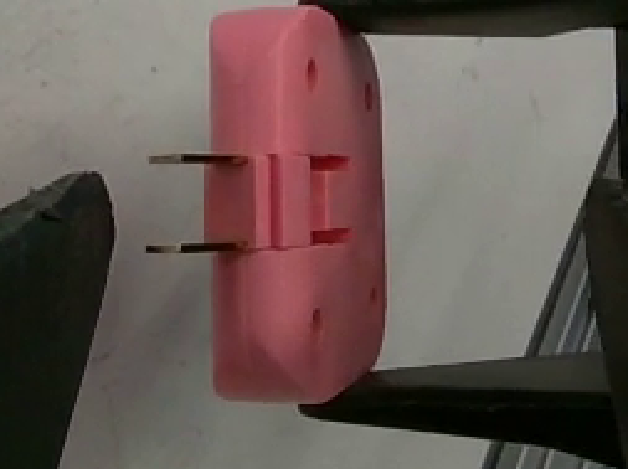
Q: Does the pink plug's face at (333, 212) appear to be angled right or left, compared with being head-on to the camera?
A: right
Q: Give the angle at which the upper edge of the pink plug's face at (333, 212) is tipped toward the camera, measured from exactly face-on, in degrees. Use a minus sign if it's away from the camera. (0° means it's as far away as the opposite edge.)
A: -1
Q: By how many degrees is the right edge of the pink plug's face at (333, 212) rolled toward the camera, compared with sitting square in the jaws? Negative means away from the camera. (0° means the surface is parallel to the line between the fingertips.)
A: -71
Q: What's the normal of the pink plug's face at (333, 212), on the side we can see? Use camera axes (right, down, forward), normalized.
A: x=0.92, y=0.00, z=-0.39
